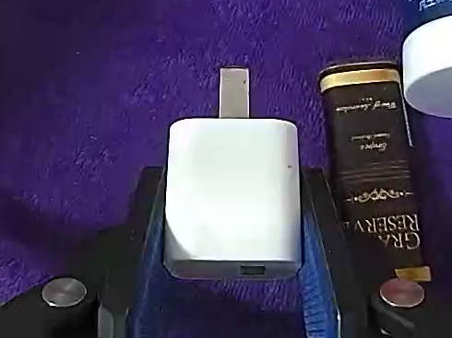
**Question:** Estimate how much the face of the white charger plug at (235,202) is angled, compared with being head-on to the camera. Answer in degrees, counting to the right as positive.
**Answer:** -1

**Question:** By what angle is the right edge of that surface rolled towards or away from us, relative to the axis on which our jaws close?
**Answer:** towards us by 1 deg

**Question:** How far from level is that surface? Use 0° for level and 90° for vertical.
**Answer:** 6 deg

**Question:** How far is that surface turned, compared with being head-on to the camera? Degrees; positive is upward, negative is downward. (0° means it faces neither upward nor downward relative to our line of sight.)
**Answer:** 15

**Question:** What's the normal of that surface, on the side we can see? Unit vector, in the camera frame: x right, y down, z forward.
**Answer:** (-0.03, -0.32, -0.95)

